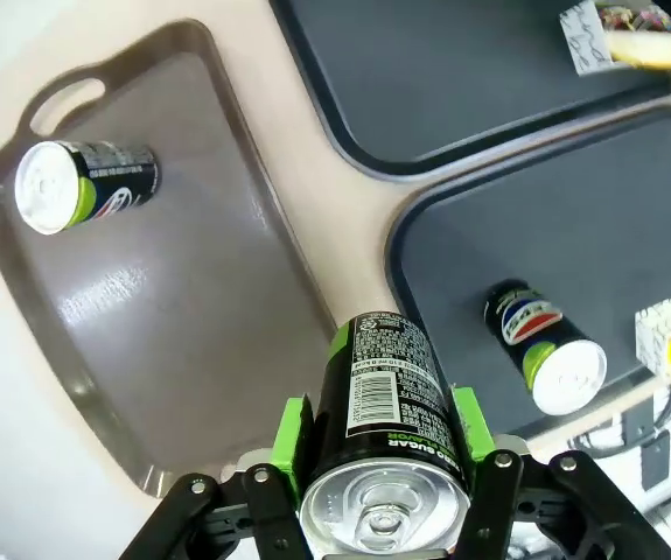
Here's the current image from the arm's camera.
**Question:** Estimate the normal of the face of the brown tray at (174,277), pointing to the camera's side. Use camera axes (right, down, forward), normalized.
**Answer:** x=-0.05, y=0.32, z=-0.95

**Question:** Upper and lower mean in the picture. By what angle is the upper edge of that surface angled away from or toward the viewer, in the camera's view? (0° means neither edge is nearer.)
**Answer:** 20° toward the viewer

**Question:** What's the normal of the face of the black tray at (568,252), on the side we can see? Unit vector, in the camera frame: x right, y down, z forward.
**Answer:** x=-0.04, y=0.33, z=-0.94

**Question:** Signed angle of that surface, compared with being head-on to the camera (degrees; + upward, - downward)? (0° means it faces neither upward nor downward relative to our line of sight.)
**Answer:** -18

